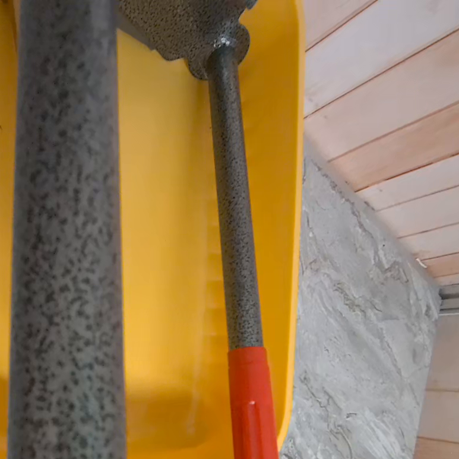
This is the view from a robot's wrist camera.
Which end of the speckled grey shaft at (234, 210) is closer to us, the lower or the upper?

the lower end

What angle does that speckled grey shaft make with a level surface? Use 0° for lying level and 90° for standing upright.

12 degrees

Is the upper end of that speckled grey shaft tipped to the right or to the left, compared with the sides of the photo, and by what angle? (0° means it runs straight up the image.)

to the left by 5 degrees

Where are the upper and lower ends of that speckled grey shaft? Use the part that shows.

(220, 47) and (247, 348)

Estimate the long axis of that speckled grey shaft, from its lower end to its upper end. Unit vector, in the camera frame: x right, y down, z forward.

(-0.13, -0.88, 0.45)

